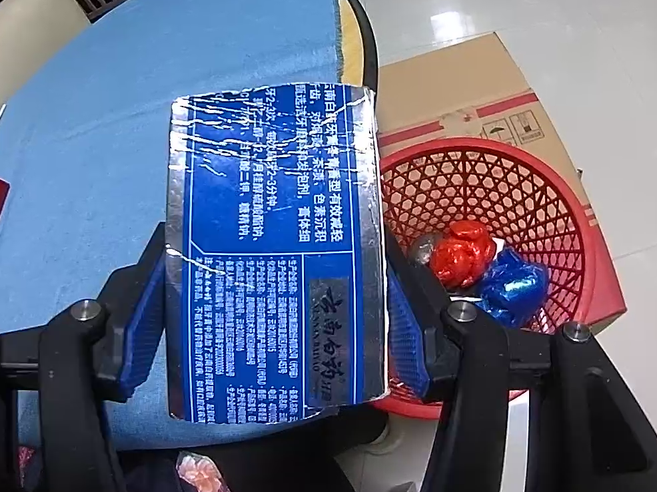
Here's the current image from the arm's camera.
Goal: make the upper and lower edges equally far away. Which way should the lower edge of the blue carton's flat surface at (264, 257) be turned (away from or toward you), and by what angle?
turn it away from me by 1°
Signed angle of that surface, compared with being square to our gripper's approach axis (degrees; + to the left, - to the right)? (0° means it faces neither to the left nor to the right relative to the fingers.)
3
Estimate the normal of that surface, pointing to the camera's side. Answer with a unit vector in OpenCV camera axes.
[0.10, -0.05, -0.99]
